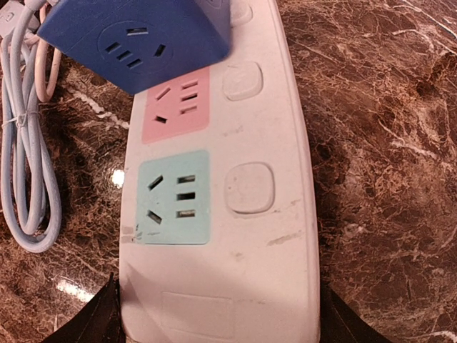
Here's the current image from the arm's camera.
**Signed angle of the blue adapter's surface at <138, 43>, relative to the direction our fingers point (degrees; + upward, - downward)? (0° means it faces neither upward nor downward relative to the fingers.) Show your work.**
Normal (right, down, forward): [0.04, 0.94, -0.34]
Fingers: [-0.02, -0.43, 0.90]
Result: -45

